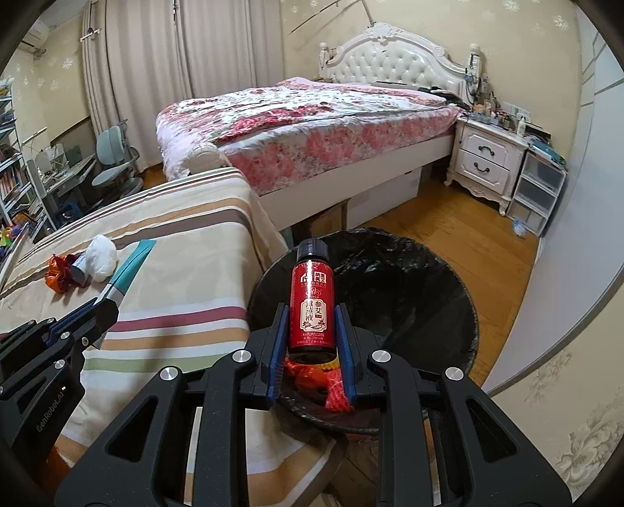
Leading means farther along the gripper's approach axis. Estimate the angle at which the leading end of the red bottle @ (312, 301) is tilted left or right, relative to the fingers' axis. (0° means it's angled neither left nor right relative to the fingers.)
0°.
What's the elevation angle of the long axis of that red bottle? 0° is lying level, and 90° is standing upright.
5°.
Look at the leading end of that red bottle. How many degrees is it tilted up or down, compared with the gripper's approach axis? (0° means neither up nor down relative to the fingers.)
34° up.
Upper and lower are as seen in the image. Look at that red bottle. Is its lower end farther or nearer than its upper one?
Nearer.
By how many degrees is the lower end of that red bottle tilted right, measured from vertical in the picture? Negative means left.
0
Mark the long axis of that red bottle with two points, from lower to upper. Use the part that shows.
(312, 364) and (312, 238)
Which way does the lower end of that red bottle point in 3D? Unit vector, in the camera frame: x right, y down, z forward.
x=0.00, y=0.76, z=-0.66
